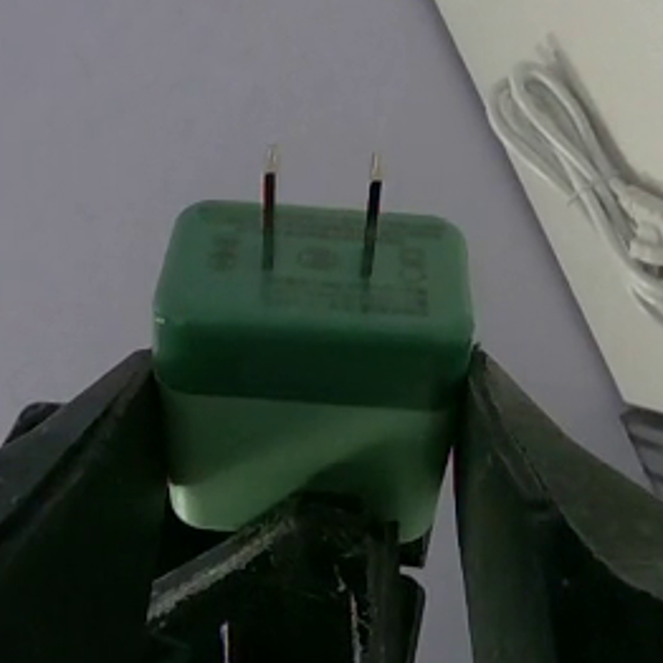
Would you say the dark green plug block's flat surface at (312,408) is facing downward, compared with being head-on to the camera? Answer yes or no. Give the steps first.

Normal (right, down, forward): x=-0.04, y=0.63, z=-0.77
Result: yes

